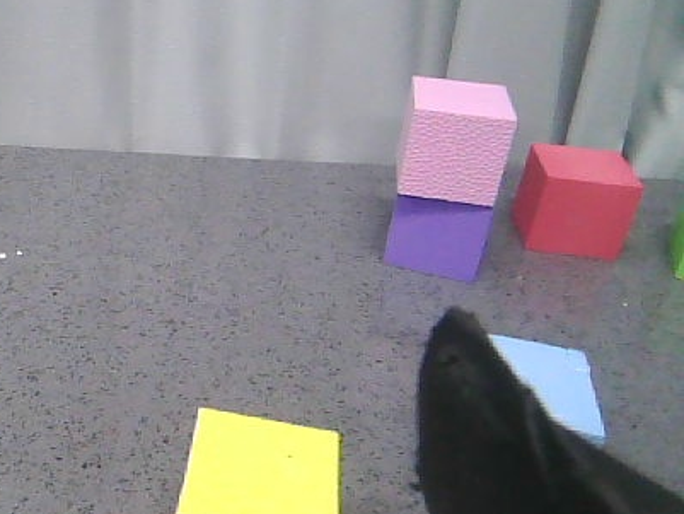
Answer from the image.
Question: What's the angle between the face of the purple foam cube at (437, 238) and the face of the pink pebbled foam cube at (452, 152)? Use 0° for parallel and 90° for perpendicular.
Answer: 5°

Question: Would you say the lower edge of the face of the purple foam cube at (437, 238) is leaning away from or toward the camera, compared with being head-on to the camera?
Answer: away

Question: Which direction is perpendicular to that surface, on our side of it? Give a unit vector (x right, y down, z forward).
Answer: (-0.17, 0.53, -0.83)

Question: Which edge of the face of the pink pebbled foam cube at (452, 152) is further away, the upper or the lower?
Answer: lower

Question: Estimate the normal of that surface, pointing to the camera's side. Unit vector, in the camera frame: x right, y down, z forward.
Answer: (-0.09, 0.49, -0.86)

